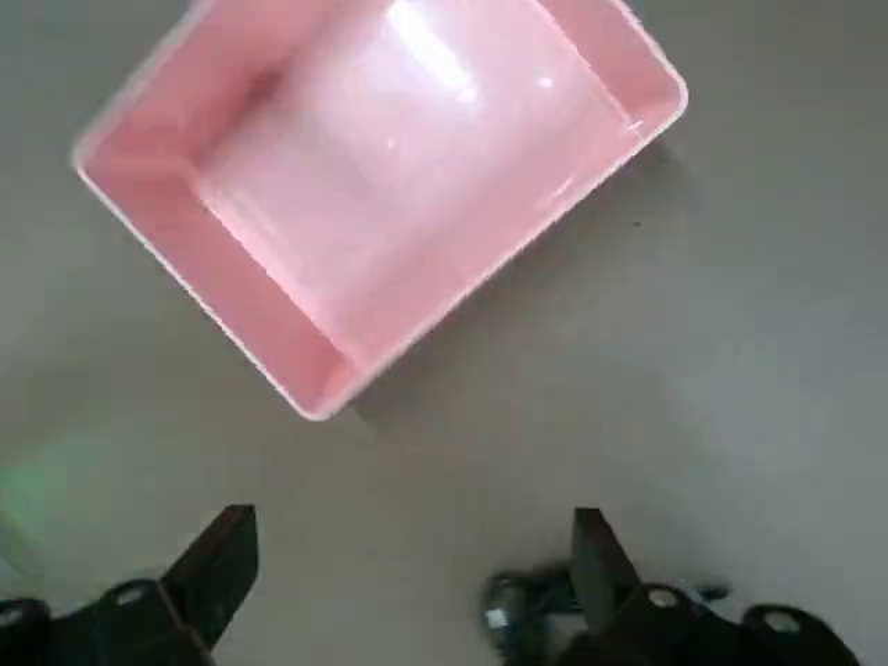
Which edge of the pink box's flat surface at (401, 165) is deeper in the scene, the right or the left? the left edge
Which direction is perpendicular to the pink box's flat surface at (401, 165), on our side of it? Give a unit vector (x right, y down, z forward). (-0.13, 0.22, -0.97)
